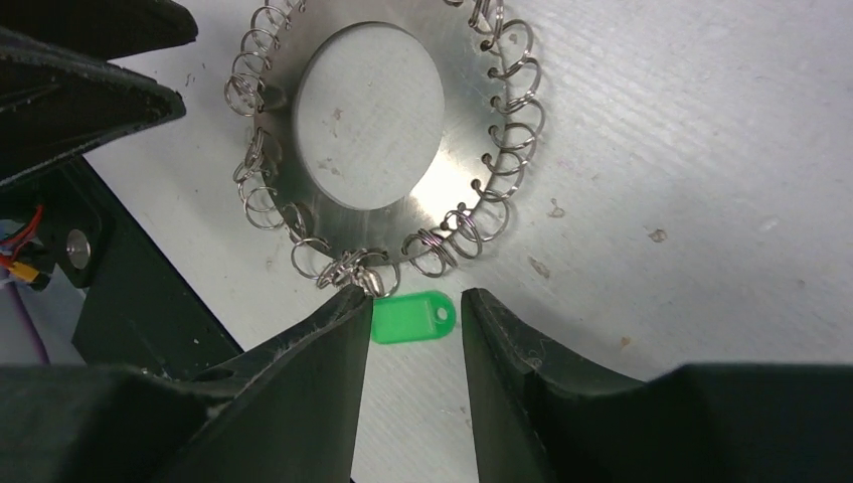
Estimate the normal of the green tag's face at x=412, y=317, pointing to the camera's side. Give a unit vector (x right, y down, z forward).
(-0.41, 0.07, -0.91)
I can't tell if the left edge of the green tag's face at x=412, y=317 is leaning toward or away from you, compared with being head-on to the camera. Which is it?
Away.
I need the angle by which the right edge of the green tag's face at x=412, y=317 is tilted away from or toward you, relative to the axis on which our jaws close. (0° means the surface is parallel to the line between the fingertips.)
25° toward.
